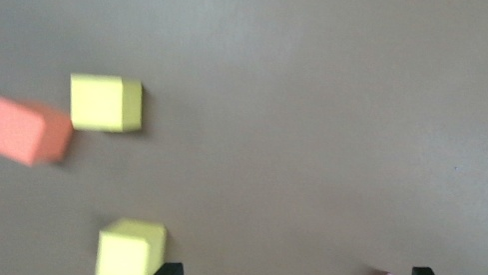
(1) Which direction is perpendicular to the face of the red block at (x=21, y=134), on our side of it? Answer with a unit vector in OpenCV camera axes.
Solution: (-0.14, 0.08, -0.99)
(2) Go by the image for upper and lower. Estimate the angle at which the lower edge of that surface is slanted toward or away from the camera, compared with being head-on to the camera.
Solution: 6° away from the camera.
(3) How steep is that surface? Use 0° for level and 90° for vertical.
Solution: 1°.
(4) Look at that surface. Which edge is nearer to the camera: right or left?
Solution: The right edge.
